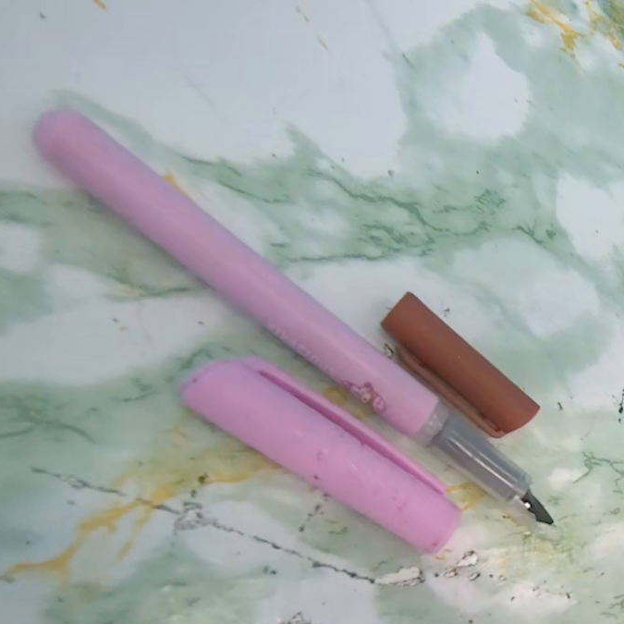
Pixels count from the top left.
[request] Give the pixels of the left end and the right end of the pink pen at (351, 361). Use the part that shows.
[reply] (39, 120) and (555, 516)
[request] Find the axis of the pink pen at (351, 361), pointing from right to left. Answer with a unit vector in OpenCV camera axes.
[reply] [-0.79, -0.61, 0.01]
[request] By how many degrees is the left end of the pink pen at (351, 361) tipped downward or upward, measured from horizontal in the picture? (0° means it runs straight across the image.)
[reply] up by 37°
